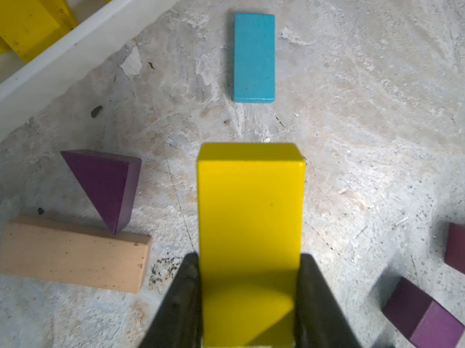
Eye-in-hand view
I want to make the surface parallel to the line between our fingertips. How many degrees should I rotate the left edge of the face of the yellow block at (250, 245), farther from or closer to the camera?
Turn it farther from the camera by 1°.
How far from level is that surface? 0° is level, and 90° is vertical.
17°.
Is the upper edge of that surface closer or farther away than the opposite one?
Closer.
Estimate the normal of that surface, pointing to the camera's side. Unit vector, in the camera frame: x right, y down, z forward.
(-0.02, 0.41, -0.91)
